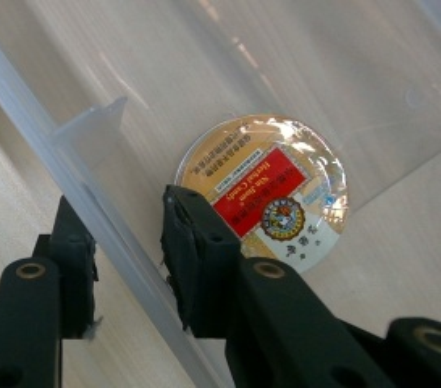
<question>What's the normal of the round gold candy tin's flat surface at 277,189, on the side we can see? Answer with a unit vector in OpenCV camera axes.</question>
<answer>x=0.31, y=0.03, z=-0.95</answer>
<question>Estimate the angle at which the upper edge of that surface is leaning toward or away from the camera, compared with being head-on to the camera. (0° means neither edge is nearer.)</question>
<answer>Toward by 1°.</answer>
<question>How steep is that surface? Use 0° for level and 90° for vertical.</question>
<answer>1°.</answer>
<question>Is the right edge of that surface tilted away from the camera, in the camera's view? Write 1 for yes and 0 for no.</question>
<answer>1</answer>
